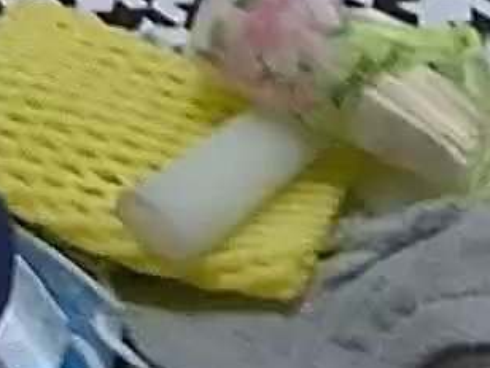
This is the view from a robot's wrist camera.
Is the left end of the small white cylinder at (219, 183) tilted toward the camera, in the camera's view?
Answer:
Yes
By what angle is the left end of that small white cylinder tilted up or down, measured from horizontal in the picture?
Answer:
37 degrees down
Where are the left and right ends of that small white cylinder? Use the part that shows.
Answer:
(138, 245) and (301, 120)
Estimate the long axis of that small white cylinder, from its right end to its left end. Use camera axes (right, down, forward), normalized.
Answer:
[-0.62, 0.50, -0.61]
